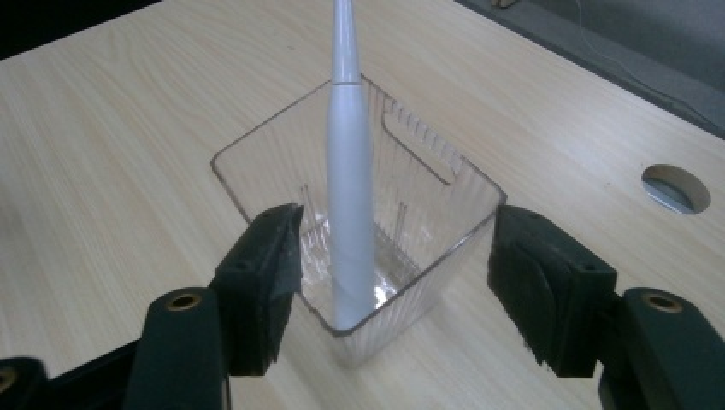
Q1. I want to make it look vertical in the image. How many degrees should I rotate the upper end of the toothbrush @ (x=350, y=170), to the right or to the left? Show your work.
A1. Ends: upper (x=345, y=0); lower (x=356, y=328)
Result: turn it right by 2 degrees

